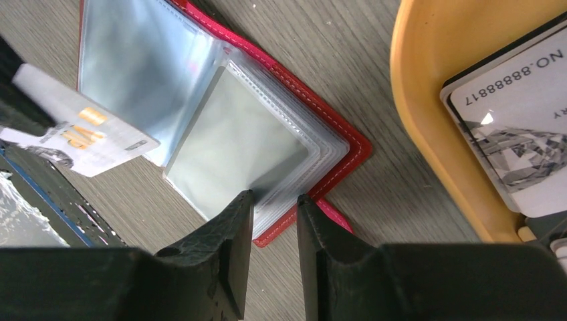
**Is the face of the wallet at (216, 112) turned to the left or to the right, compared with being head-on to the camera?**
left

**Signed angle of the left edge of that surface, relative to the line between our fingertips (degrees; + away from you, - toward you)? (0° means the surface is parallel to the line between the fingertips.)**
24

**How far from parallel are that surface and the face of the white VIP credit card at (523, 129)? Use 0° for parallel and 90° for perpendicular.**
2°

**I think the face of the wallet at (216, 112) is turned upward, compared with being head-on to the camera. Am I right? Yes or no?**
no

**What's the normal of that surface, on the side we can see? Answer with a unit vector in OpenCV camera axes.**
[-0.40, 0.42, -0.82]

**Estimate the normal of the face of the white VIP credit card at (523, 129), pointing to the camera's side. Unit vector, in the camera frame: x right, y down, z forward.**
[-0.41, 0.44, -0.80]

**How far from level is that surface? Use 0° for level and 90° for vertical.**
2°

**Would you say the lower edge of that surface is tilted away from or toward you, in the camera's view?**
away

